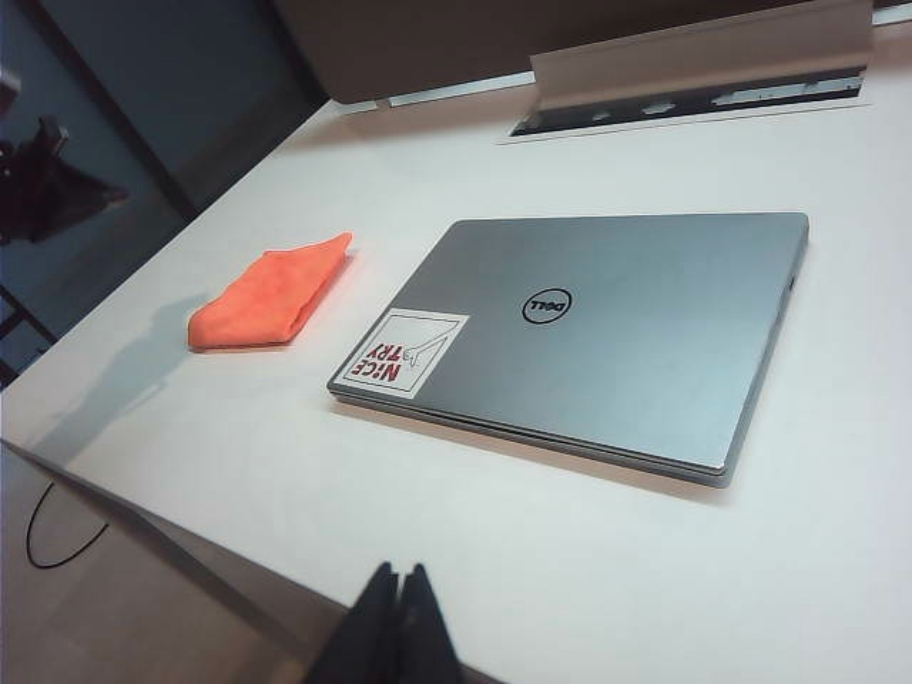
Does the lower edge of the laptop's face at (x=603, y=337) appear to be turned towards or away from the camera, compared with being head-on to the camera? Towards.
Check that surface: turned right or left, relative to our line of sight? Left.
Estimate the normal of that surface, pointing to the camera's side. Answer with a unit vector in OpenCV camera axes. [-0.39, -0.69, -0.61]
